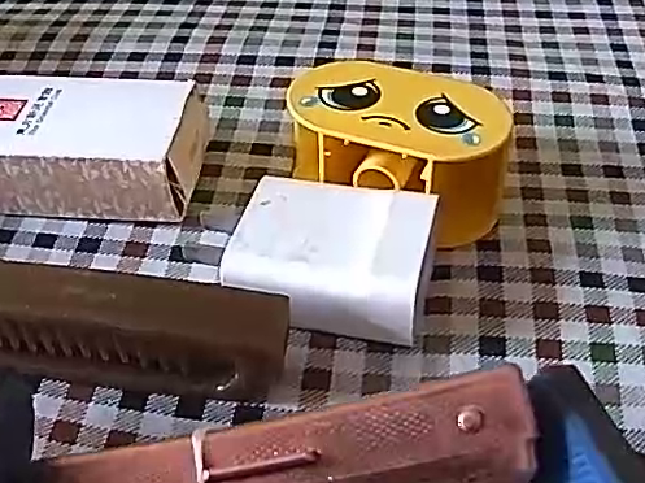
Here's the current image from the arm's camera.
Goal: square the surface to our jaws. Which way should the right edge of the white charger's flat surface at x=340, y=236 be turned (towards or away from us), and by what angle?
Turn it away from us by 7°.

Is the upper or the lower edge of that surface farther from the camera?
Upper.

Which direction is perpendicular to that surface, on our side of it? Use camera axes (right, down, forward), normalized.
[-0.08, -0.72, -0.68]

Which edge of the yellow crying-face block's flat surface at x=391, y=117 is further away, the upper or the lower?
Upper.

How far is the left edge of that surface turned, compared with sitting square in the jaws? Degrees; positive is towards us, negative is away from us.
-4

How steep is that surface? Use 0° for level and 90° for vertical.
0°.

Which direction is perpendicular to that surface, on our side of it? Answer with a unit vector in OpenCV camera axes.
[-0.02, -0.72, -0.70]

